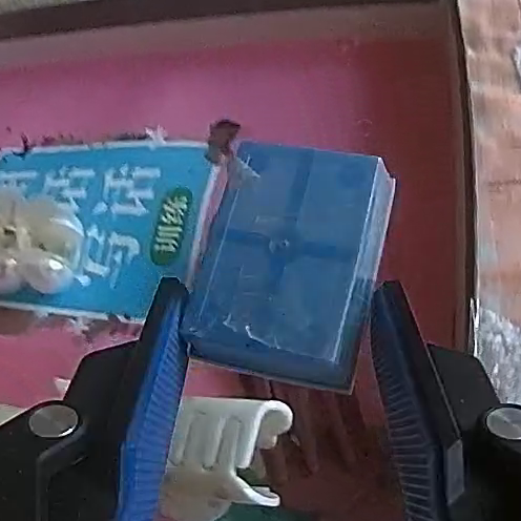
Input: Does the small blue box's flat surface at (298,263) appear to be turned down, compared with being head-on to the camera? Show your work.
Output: Normal (right, down, forward): [-0.14, -0.29, -0.95]
Result: No
